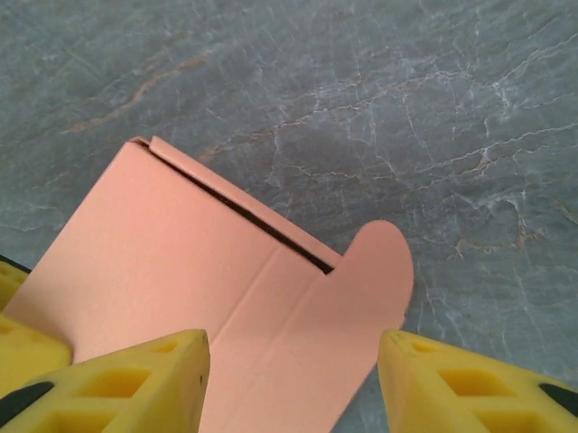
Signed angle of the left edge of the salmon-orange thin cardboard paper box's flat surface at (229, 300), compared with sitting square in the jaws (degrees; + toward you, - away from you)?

2

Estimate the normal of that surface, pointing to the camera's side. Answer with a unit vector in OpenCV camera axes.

x=0.03, y=-0.03, z=-1.00

